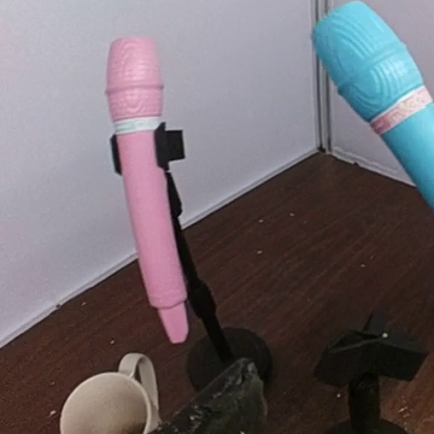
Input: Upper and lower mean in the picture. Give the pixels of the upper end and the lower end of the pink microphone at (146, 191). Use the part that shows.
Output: (133, 37) and (180, 342)
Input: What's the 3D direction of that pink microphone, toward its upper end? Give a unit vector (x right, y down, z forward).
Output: [-0.15, -0.96, -0.23]
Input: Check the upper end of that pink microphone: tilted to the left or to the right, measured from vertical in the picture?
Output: left
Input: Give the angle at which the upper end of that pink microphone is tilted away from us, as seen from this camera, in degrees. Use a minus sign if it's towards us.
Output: -9
